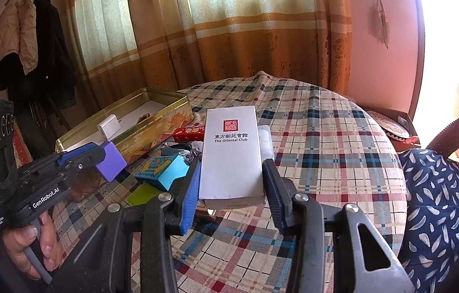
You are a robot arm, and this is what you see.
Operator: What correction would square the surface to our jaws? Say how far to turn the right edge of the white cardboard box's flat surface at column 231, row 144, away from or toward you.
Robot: turn it away from me by 10 degrees
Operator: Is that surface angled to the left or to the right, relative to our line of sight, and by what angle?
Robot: left by 11 degrees
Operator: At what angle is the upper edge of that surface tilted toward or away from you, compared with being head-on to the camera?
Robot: away by 32 degrees
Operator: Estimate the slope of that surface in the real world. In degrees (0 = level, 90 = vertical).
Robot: 21 degrees
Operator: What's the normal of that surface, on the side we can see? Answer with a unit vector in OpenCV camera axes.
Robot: (-0.18, -0.51, -0.84)
